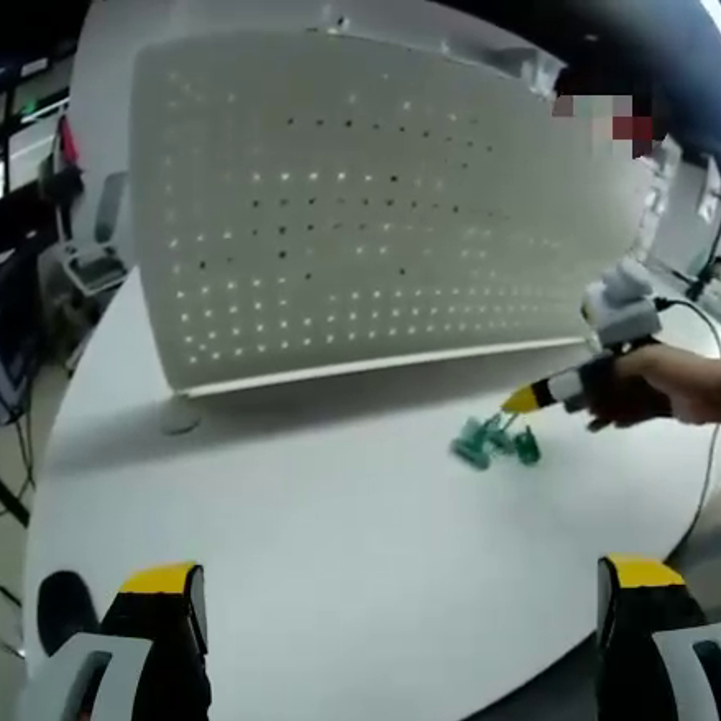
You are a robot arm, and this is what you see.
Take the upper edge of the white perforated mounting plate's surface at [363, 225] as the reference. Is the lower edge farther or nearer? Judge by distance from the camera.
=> Farther
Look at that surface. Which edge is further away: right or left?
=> Right
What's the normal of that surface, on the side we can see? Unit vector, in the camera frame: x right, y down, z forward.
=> (0.32, 0.57, -0.75)
